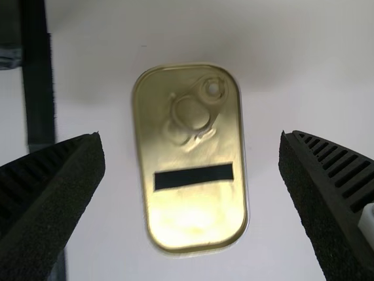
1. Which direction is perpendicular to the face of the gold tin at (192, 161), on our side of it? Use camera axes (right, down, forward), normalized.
[0.07, 0.14, -0.99]
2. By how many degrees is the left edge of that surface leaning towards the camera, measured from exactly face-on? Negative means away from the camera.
5
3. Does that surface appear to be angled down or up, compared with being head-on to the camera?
Down.
